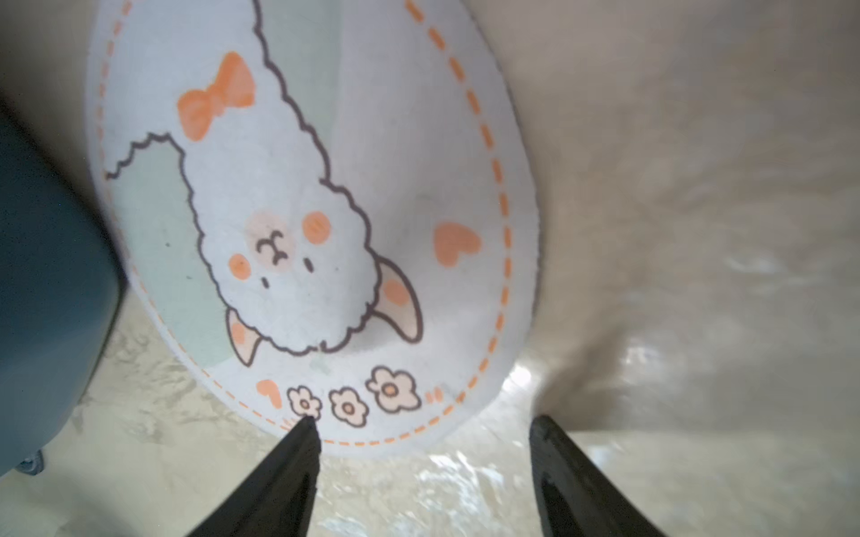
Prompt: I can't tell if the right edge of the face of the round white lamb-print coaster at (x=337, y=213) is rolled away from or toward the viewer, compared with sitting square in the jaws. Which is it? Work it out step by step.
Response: Normal (right, down, forward): x=-0.28, y=0.36, z=-0.89
Line between the fingertips: x=1.00, y=0.01, z=0.01
Result: Toward

